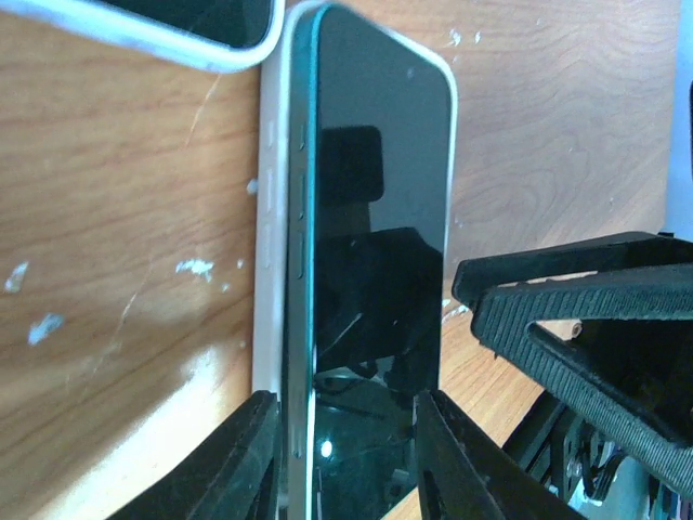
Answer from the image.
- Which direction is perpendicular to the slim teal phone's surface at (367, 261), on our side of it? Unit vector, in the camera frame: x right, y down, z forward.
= x=0.71, y=0.06, z=-0.70
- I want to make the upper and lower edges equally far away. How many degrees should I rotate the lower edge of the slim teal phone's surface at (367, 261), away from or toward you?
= Turn it 5° toward me
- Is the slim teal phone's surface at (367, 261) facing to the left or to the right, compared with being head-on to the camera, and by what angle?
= 48° to the right
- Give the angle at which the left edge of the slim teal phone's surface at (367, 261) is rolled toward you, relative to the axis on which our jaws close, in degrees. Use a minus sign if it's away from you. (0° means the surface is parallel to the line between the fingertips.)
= 46
